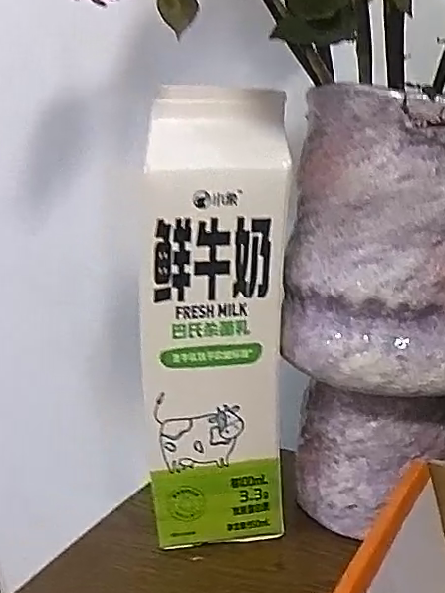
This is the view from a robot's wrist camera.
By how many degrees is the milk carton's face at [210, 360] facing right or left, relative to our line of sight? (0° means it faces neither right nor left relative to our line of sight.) Right by 4°.
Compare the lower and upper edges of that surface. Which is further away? The lower edge.
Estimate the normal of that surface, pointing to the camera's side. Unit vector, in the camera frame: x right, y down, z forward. (0.08, 0.23, -0.97)
